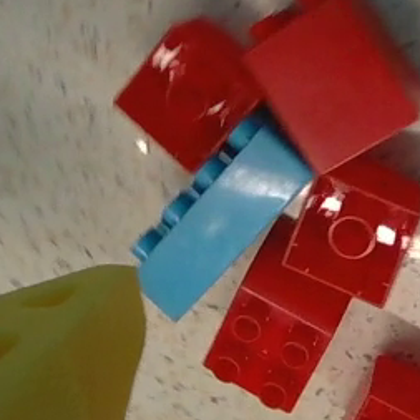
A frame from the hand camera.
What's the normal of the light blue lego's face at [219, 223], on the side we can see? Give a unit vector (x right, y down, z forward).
[-0.38, 0.37, -0.85]
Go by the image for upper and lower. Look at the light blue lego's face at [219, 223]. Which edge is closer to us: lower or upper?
upper
